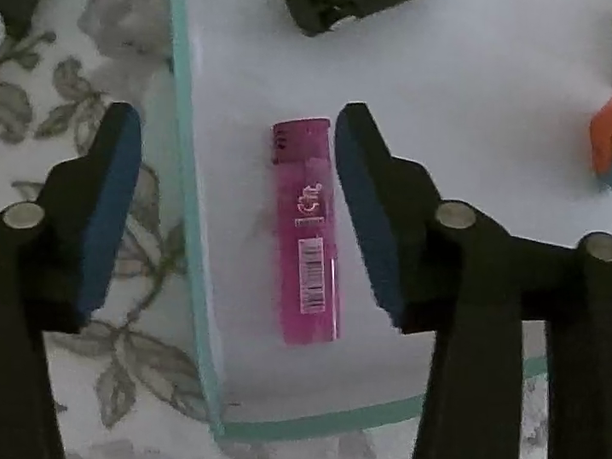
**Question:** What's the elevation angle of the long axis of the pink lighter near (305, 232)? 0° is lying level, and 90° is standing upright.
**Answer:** 1°.

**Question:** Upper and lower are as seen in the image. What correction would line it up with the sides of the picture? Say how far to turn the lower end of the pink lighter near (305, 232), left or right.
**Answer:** Turn it left by 2°.

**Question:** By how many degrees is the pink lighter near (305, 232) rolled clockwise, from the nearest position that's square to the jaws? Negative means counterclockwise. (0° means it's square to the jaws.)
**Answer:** -2

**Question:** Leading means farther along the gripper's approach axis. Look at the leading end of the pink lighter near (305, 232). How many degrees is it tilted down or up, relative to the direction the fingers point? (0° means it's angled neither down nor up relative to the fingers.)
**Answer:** Up by 50°.

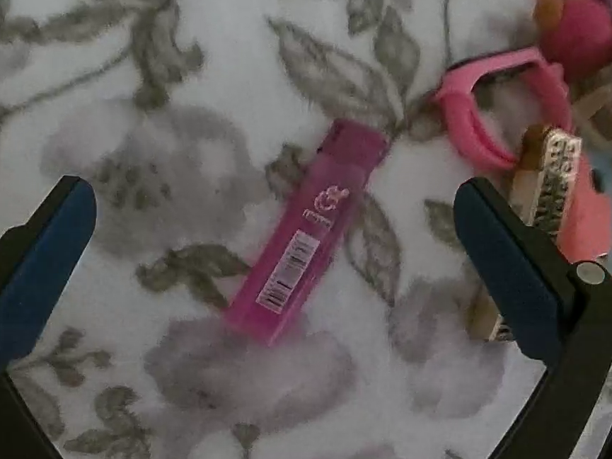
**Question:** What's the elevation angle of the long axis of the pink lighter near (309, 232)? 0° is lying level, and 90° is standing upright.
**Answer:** 1°.

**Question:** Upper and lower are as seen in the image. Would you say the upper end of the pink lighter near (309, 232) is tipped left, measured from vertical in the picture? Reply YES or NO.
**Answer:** NO

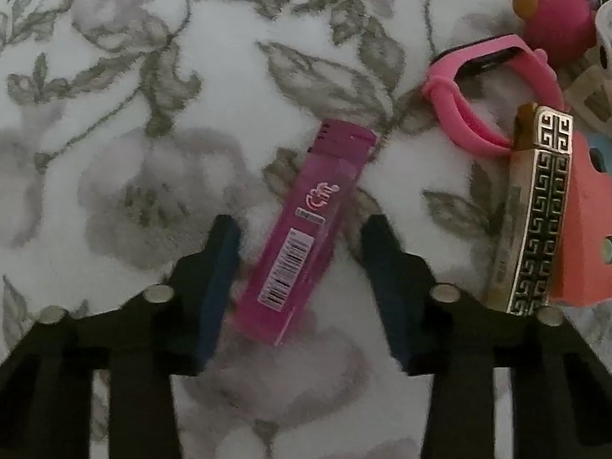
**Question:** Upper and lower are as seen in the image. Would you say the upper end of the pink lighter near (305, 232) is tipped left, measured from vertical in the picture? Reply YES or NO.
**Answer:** NO

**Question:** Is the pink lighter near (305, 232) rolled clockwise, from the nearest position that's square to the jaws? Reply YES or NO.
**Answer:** YES

